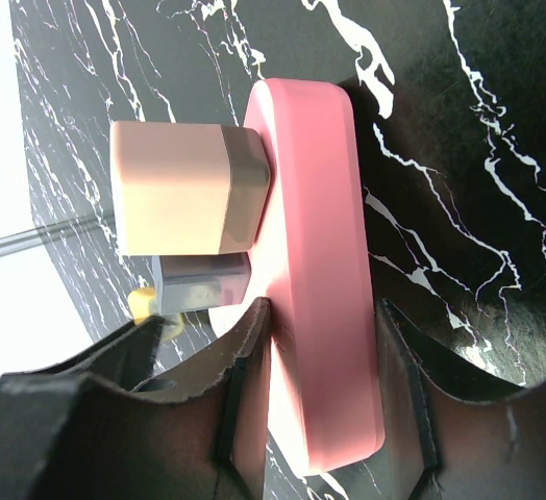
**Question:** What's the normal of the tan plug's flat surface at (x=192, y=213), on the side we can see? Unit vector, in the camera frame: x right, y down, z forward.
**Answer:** (0.23, 0.74, -0.63)

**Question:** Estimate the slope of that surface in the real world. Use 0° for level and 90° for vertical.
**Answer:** 66°

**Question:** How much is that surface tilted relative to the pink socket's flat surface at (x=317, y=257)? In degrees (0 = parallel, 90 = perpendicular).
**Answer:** 50°

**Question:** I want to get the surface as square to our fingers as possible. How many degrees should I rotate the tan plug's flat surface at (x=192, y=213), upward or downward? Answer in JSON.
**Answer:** {"turn": "up", "degrees": 2}

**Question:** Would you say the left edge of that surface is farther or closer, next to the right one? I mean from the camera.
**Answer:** closer

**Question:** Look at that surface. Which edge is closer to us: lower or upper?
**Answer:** the upper edge

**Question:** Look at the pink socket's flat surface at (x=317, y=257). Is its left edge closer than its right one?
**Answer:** yes

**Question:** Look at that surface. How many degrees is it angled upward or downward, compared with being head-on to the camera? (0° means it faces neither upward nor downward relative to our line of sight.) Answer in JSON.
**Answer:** {"direction": "none", "degrees": 0}

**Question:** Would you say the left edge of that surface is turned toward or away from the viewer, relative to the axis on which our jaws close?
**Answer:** toward

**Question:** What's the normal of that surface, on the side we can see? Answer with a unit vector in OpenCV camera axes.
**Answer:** (0.12, -0.02, -0.99)

